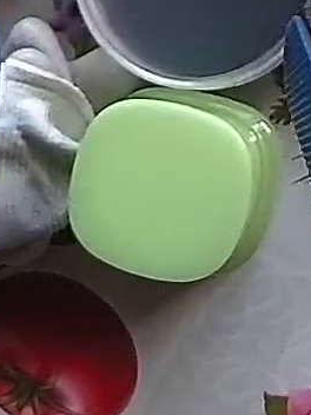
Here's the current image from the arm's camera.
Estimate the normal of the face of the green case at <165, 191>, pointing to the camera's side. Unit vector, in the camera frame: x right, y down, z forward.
x=-0.28, y=0.12, z=-0.95

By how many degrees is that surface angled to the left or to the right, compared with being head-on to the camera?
left by 16°

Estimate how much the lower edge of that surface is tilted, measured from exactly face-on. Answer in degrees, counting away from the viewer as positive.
6

